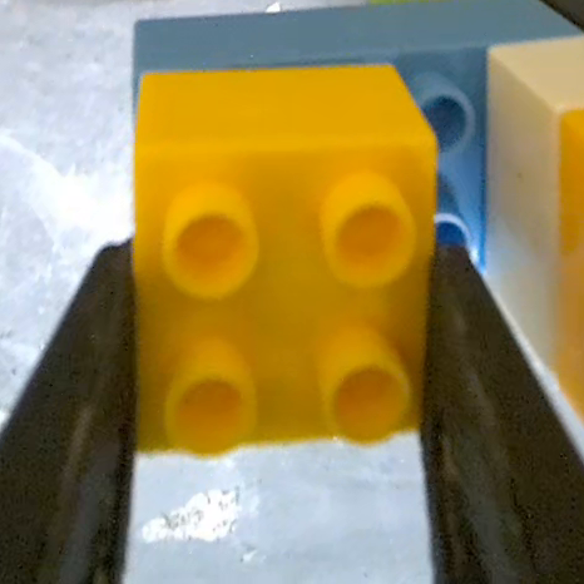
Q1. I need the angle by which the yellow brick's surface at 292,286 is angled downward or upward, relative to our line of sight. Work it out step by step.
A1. Normal (right, down, forward): x=0.10, y=0.51, z=-0.85
Result: down by 31 degrees

